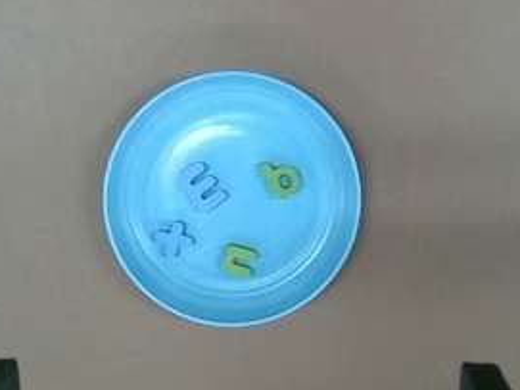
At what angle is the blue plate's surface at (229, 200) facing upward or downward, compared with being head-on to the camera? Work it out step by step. Normal (right, down, forward): (0.03, 0.14, -0.99)
Result: 8° downward
